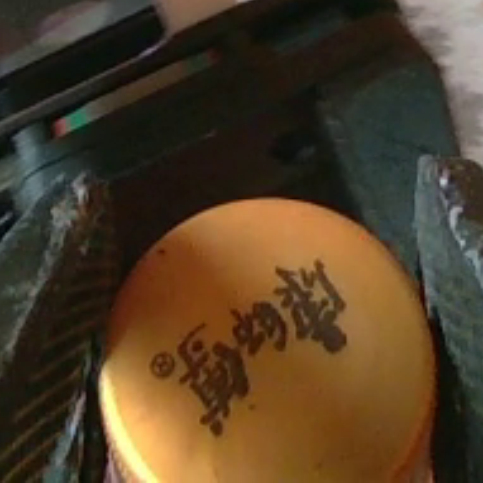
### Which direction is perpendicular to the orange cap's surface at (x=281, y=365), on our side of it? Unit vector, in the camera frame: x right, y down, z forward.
x=-0.08, y=-0.30, z=-0.95

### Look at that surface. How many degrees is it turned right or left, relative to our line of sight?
3 degrees left.

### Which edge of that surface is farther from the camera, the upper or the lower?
Upper.

